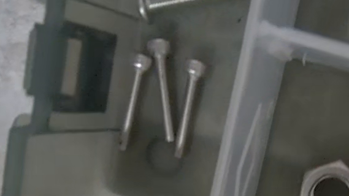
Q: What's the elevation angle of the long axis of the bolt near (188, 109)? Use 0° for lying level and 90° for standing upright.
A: 5°
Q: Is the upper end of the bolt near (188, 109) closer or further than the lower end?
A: closer
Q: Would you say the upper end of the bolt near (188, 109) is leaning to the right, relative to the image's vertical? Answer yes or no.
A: yes
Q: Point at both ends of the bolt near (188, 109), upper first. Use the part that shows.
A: (197, 60) and (179, 158)
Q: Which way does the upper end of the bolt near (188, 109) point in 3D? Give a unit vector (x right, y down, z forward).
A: (0.20, -0.96, -0.19)
